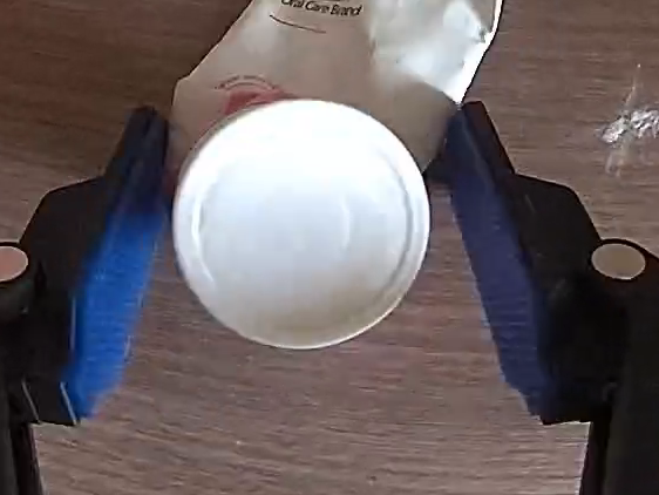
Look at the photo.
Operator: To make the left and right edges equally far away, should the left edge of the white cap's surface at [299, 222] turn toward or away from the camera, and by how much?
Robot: Turn it away from the camera by 6°.
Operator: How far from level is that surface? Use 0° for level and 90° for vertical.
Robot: 30°.
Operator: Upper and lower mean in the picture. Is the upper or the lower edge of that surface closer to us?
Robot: Upper.
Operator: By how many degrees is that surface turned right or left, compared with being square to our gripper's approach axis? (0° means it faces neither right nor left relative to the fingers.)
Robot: Right by 7°.
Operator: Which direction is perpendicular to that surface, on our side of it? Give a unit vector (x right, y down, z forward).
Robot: x=0.14, y=0.24, z=-0.96
